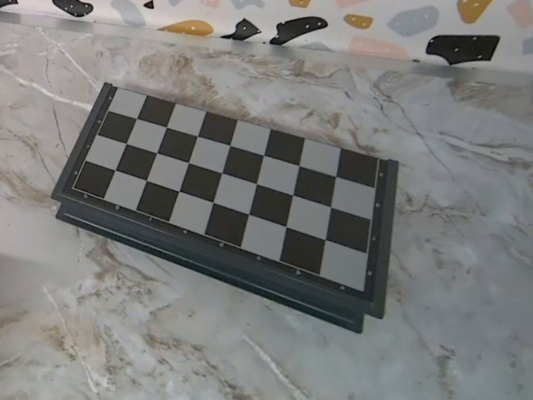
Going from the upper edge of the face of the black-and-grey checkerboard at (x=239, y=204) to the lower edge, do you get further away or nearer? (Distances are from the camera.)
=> Nearer.
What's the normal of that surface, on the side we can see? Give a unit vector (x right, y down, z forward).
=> x=0.22, y=-0.48, z=-0.85
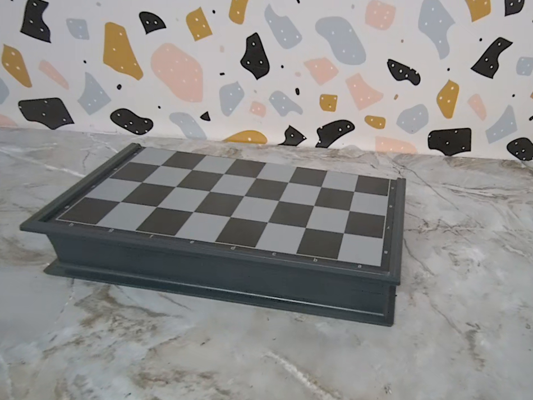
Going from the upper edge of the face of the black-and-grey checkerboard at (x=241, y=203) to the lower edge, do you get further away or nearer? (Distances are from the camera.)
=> Nearer.
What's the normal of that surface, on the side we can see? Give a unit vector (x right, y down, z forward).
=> x=-0.08, y=-0.85, z=-0.53
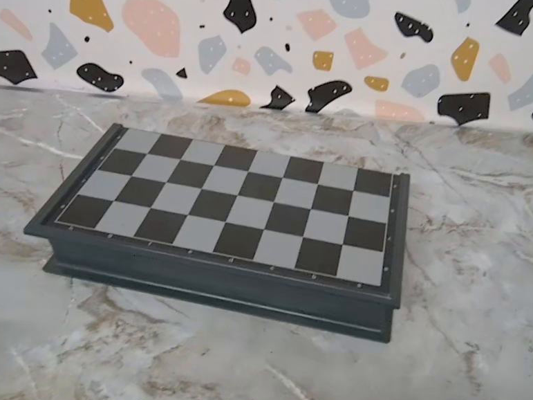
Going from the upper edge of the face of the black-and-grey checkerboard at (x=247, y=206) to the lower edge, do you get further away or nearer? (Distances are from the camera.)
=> Nearer.
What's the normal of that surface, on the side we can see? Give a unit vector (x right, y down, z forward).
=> x=-0.02, y=-0.75, z=-0.66
